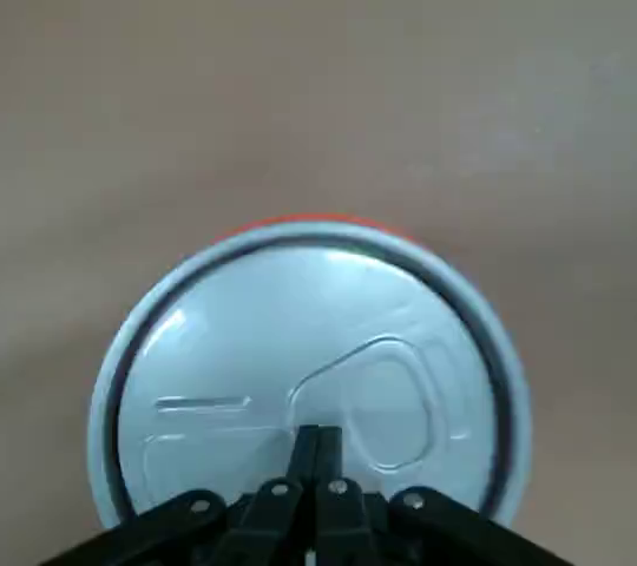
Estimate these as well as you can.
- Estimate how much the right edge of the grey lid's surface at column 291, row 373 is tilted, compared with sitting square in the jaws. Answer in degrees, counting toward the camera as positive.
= -3
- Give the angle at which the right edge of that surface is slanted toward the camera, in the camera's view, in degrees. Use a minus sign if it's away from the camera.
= 4
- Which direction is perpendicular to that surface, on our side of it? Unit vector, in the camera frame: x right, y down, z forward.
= [-0.01, -0.06, -1.00]
